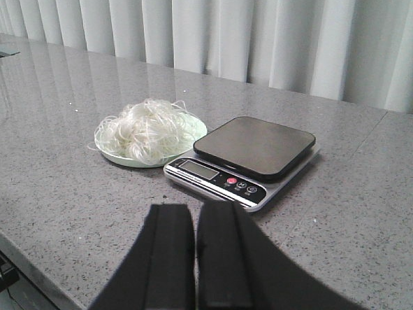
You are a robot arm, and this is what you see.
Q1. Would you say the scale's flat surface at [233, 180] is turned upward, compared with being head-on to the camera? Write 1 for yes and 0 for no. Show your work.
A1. Normal (right, down, forward): [-0.06, -0.83, -0.56]
Result: 1

